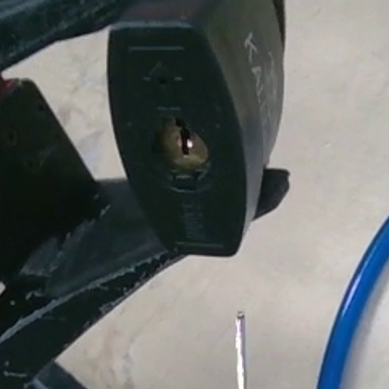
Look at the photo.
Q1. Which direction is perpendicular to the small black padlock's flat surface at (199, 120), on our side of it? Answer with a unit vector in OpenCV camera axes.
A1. (-0.26, 0.57, -0.78)

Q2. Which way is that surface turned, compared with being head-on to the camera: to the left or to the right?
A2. To the left.

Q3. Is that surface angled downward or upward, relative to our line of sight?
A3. Downward.

